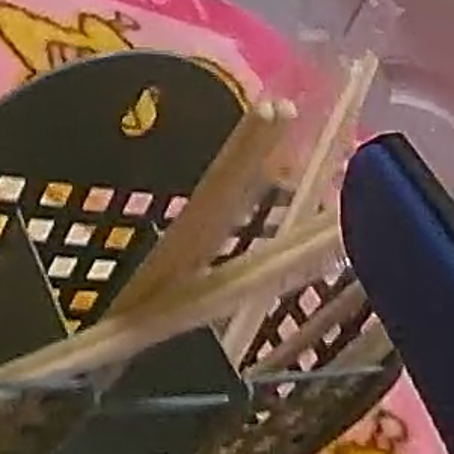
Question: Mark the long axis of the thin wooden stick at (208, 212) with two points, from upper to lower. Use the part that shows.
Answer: (285, 99) and (128, 321)

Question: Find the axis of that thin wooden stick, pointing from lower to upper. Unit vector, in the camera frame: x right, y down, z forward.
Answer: (0.46, -0.64, -0.61)

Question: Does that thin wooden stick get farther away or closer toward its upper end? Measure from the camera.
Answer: Closer

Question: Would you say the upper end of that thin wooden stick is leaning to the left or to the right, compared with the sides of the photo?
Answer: Right

